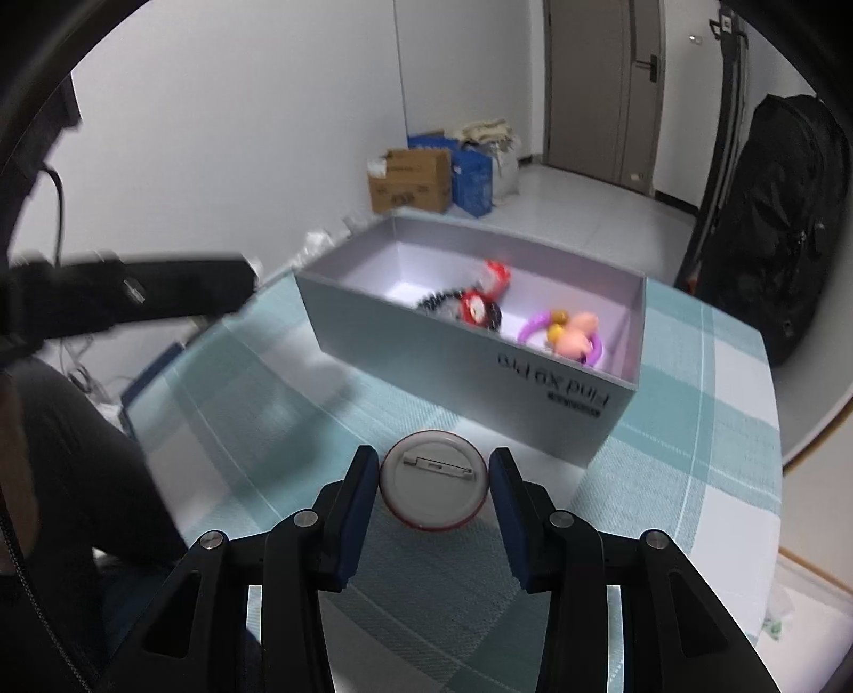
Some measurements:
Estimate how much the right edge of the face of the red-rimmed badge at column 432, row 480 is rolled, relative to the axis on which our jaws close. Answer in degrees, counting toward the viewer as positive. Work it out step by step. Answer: Normal (right, down, forward): (-0.02, -0.68, -0.74)
Line between the fingertips: (1.00, 0.00, -0.02)
Result: 0
